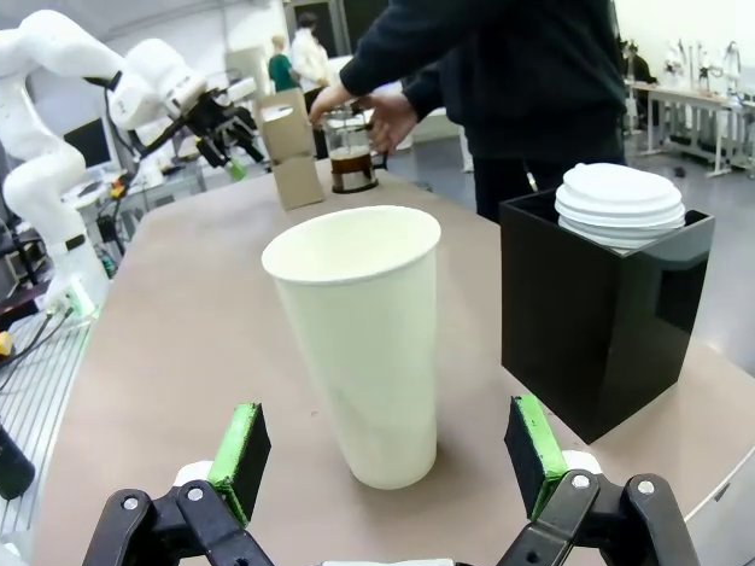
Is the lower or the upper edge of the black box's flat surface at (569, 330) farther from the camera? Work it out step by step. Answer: Normal (right, down, forward): (-0.91, 0.31, -0.28)
Result: lower
